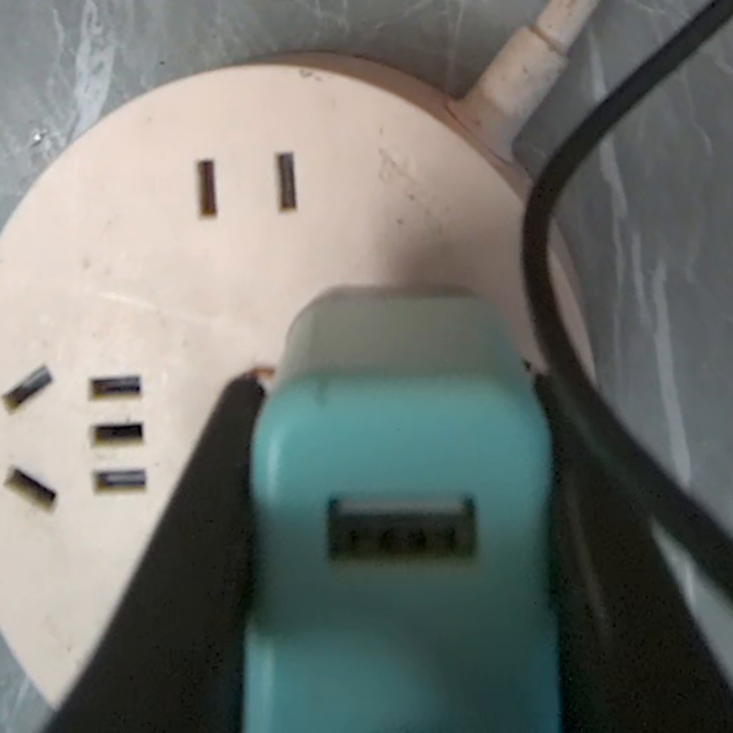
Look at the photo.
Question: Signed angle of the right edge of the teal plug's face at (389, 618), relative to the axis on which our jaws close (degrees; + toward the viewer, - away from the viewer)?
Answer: 1

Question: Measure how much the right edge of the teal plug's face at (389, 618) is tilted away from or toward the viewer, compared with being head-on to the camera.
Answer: 1° toward the viewer

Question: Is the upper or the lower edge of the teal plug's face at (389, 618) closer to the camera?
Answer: the upper edge

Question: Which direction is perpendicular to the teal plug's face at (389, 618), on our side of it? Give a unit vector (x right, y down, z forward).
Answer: [-0.04, 0.23, -0.97]

